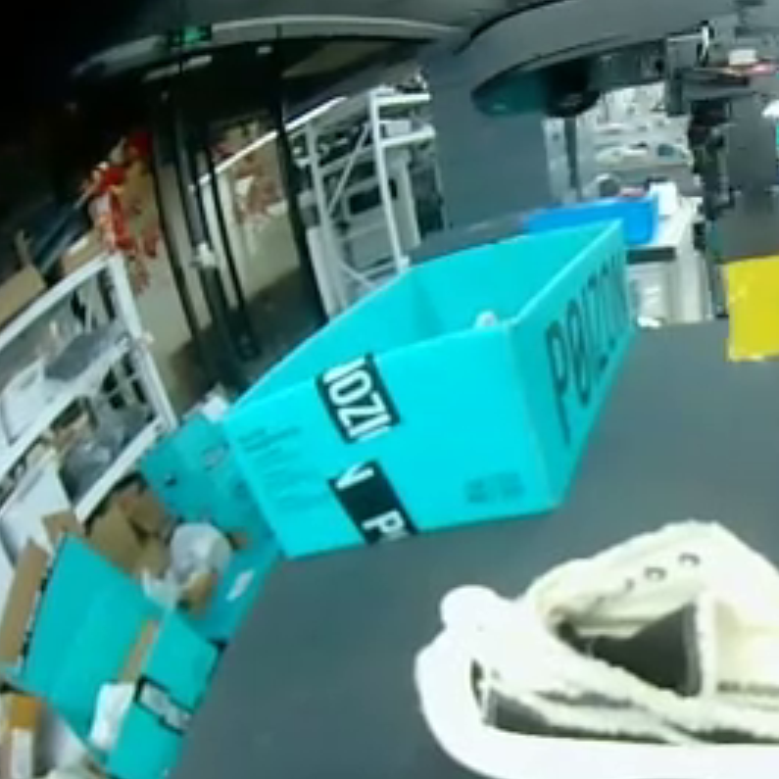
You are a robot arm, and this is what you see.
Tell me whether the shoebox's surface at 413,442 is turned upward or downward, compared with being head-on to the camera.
Downward
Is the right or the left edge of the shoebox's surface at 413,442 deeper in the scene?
The left edge
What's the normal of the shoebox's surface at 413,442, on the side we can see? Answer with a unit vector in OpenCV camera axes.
x=-0.41, y=0.42, z=-0.81
